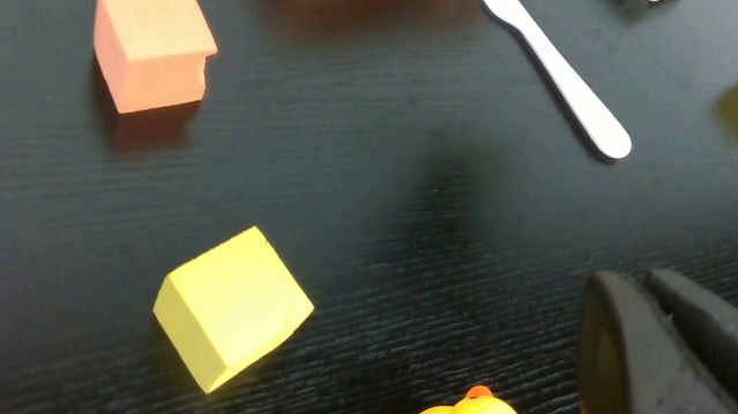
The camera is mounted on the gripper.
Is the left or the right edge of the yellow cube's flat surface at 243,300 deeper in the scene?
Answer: the right edge
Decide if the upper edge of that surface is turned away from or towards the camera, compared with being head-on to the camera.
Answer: away from the camera
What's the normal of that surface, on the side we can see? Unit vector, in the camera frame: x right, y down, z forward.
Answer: [0.37, -0.46, -0.81]
